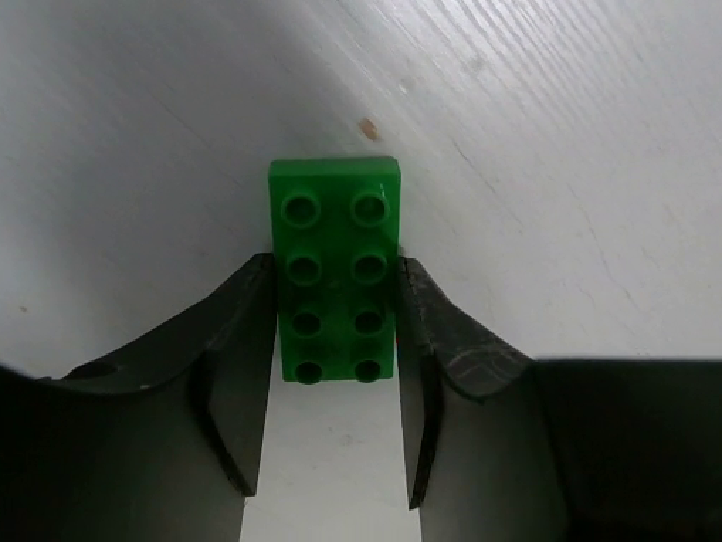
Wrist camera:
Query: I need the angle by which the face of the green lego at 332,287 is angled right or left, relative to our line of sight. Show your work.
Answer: Normal (right, down, forward): (0.06, 0.50, -0.86)
Result: Right by 1 degree.
